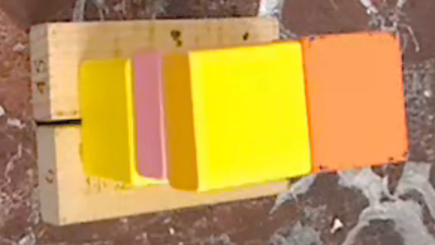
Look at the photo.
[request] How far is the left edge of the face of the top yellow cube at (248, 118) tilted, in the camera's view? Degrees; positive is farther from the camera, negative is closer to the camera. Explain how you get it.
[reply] Normal (right, down, forward): [0.52, 0.00, -0.85]
Result: -33
